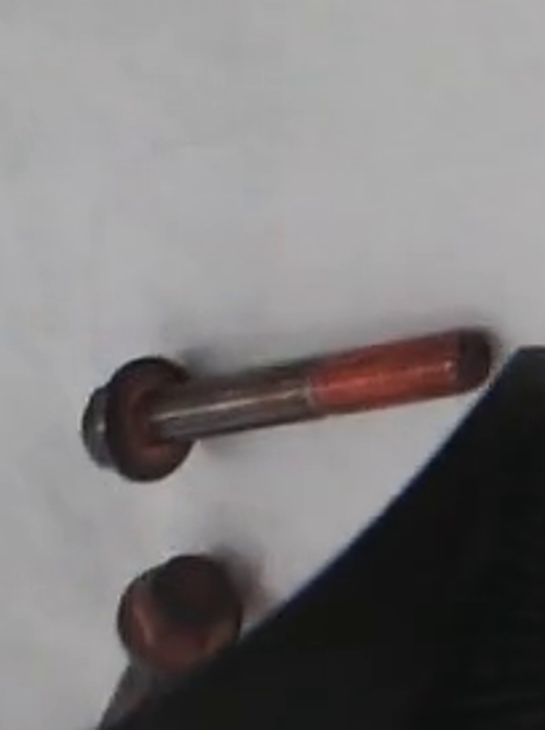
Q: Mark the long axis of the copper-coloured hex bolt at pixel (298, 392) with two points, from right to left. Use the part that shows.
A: (491, 354) and (83, 434)
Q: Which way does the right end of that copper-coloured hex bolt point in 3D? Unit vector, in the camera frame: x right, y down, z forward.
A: (0.74, -0.13, -0.66)
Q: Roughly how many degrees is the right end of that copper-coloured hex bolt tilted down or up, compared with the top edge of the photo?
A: up by 11°
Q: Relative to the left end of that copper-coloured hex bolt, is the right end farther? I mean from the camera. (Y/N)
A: N
